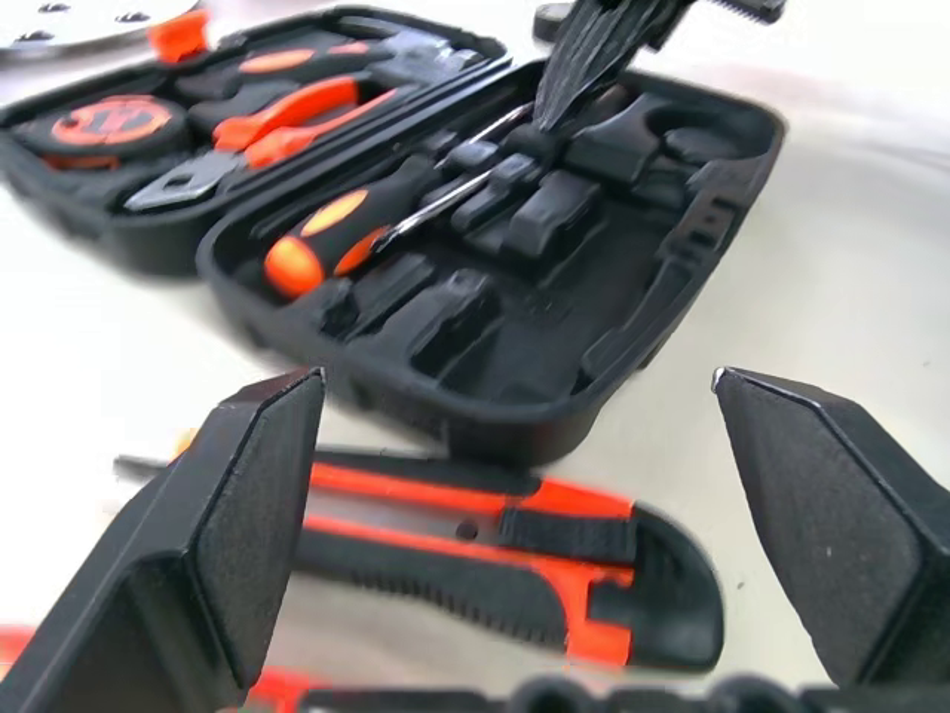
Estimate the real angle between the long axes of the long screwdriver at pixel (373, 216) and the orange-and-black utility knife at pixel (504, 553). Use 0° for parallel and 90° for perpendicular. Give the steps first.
Ends: left (271, 282); right (475, 151)
Axis, right to left (right, down, forward): [-0.58, 0.57, -0.58]
Other ends: right (726, 618); left (300, 492)
Other axis, left to right: [0.95, 0.20, -0.24]
Result: 73°.

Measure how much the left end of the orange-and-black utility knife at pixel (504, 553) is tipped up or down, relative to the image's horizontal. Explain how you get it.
Ends: left (300, 492); right (726, 618)
Result: Up by 16°.

